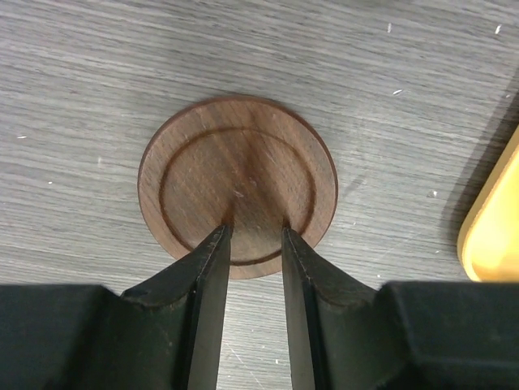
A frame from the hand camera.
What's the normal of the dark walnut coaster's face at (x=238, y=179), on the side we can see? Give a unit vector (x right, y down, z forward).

(0.03, 0.43, -0.90)

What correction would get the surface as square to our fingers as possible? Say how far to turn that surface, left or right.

Turn it 2 degrees left.

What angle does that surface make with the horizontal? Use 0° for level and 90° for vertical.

1 degree.

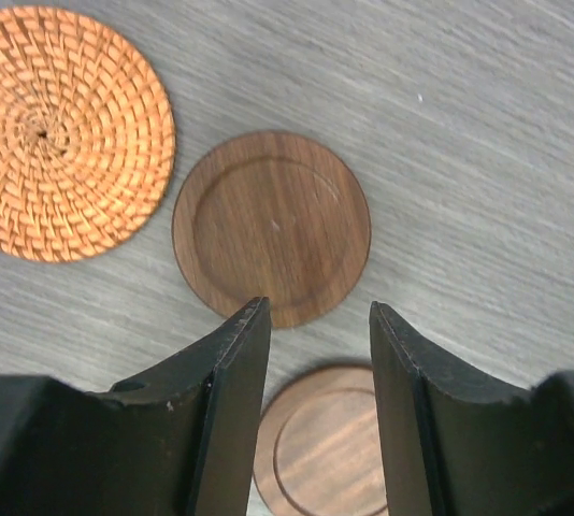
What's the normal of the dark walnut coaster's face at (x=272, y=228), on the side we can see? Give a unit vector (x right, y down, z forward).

(0.00, 0.09, -1.00)

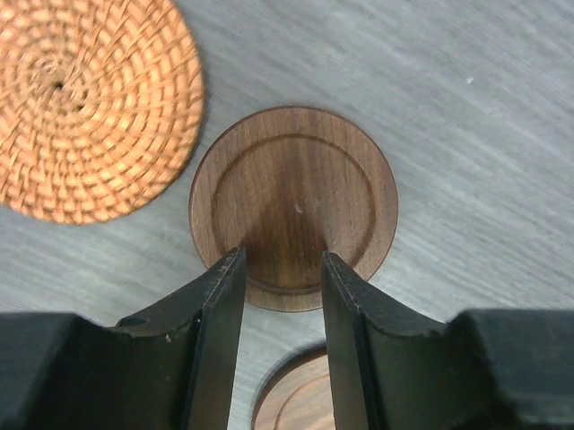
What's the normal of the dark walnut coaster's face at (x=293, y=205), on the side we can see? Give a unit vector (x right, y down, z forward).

(0.02, 0.22, -0.98)

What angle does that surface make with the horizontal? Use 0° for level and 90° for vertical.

5 degrees.

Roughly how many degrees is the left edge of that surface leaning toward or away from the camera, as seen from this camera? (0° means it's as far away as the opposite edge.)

2 degrees toward.

